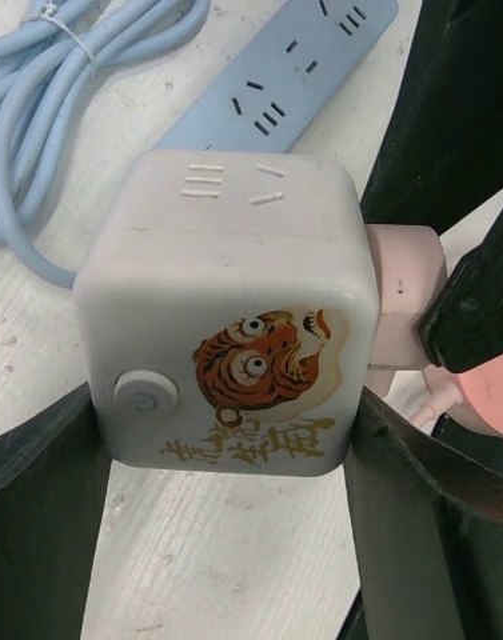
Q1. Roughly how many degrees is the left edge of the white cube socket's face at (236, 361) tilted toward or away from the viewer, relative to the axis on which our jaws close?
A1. 0 degrees

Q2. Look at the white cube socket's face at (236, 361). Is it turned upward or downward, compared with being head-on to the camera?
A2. Downward

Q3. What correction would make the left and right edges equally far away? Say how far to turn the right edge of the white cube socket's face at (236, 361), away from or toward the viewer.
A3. Turn it away from the viewer by 2 degrees

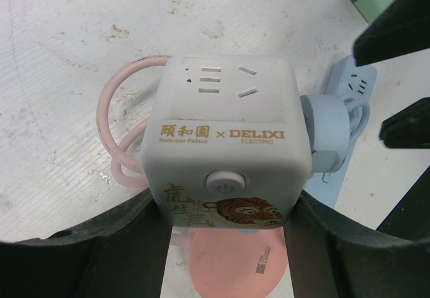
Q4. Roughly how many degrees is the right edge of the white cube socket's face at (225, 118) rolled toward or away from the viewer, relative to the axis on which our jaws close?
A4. Away from the viewer by 2 degrees

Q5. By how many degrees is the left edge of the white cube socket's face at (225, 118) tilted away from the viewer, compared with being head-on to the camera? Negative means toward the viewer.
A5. 0

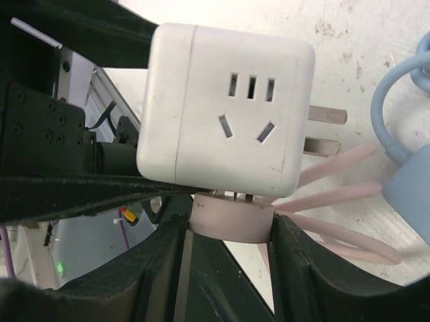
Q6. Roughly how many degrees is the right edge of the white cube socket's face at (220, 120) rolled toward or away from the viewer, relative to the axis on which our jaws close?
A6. 0 degrees

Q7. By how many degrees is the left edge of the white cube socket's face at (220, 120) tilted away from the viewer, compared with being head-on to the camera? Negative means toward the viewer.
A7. 2

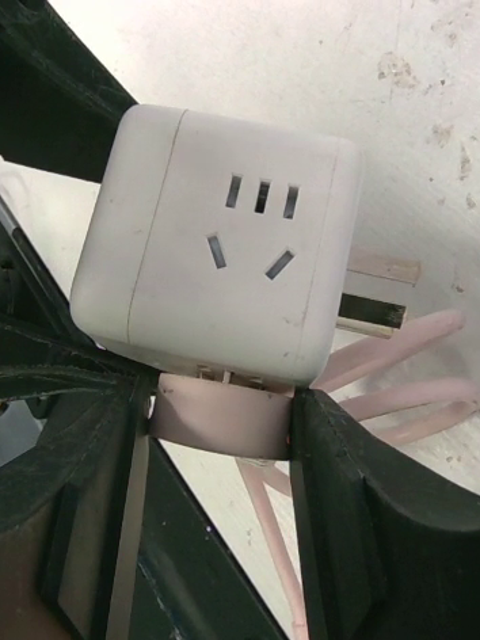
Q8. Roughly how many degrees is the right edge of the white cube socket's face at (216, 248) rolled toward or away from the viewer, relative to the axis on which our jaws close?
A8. Toward the viewer by 4 degrees

